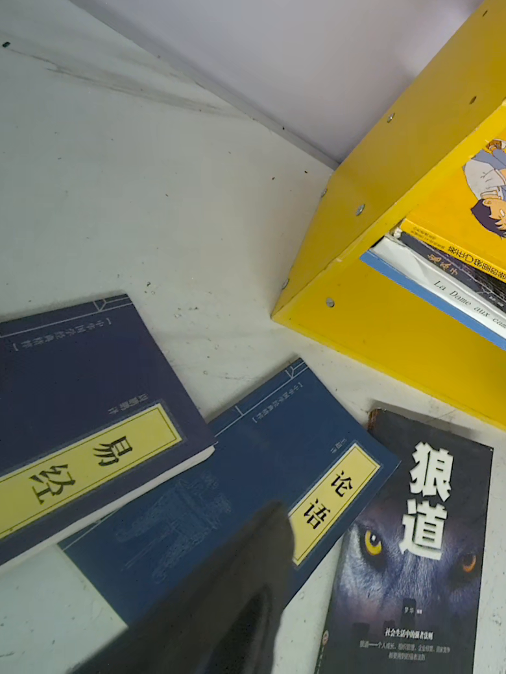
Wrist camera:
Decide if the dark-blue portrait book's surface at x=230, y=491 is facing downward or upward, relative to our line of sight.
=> Upward.
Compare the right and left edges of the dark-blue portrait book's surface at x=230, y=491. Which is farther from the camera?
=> The right edge.
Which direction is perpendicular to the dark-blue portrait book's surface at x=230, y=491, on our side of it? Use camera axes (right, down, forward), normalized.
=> [0.22, -0.50, -0.84]
